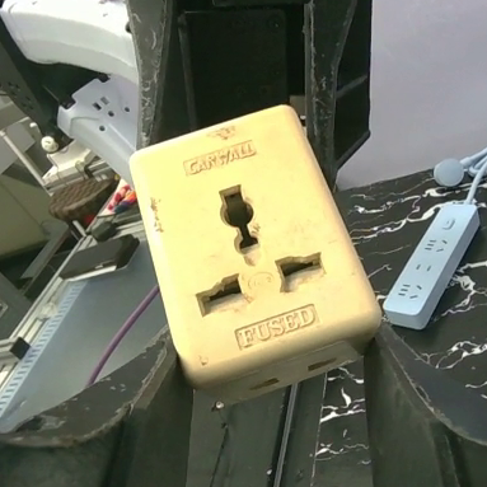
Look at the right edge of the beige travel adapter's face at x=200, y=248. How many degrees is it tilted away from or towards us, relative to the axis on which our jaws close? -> Towards by 1°
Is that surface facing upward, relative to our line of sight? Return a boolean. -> True
